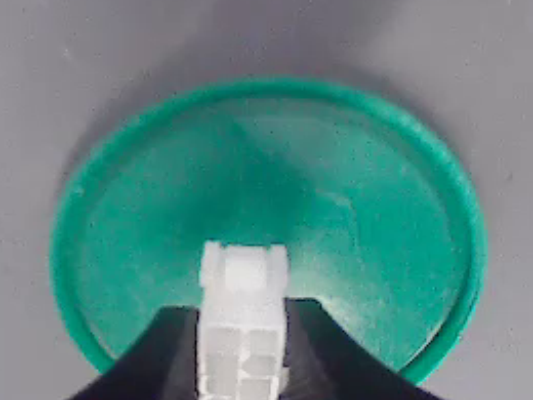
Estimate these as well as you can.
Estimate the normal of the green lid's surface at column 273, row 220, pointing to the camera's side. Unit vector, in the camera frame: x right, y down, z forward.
[0.01, 0.25, -0.97]
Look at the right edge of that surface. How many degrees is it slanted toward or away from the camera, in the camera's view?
2 degrees away
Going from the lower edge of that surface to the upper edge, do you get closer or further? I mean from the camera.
Closer
